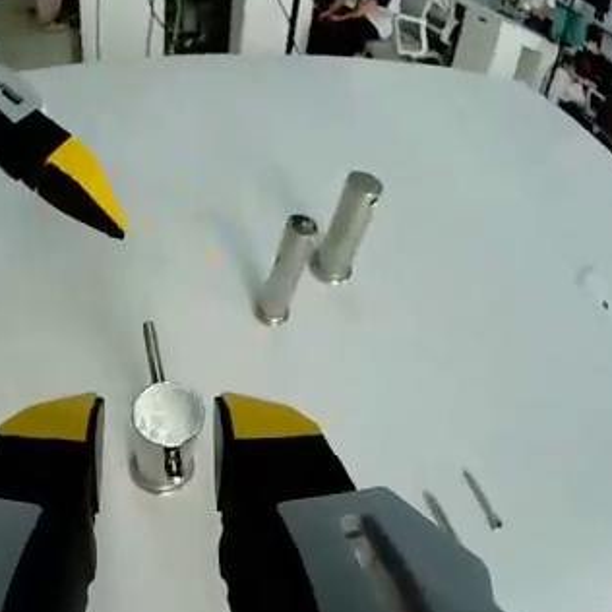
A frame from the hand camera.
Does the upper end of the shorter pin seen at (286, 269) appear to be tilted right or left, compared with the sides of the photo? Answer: Right
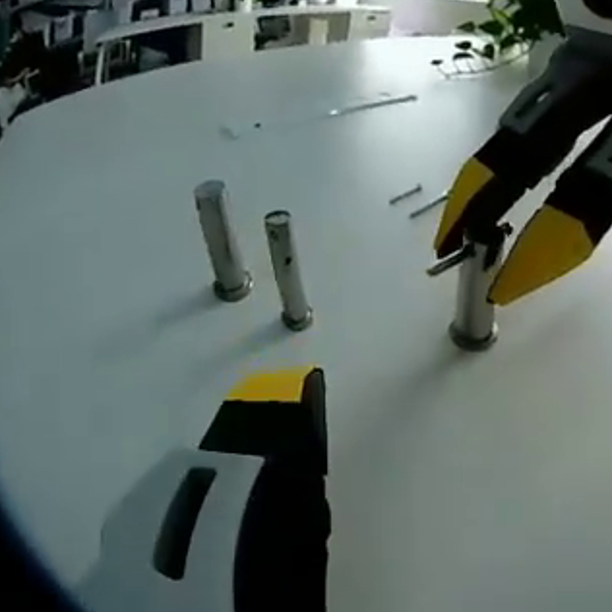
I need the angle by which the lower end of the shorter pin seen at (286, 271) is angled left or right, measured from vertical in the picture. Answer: Right by 13°
